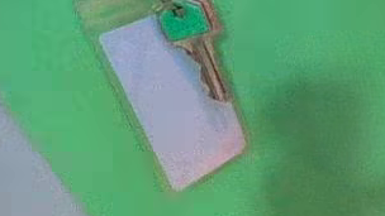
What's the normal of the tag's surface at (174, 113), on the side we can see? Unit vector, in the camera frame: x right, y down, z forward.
x=0.46, y=0.14, z=-0.87

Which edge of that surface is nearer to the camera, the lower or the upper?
upper

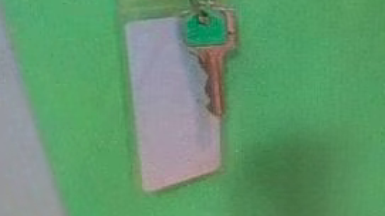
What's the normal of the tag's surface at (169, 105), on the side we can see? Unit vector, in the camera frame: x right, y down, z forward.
x=0.48, y=0.17, z=-0.86

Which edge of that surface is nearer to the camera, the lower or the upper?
upper

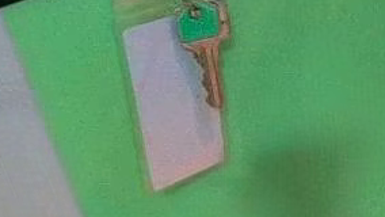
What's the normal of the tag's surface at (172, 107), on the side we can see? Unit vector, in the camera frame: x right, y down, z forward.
x=0.46, y=0.11, z=-0.88

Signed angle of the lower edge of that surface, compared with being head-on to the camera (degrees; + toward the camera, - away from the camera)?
-7

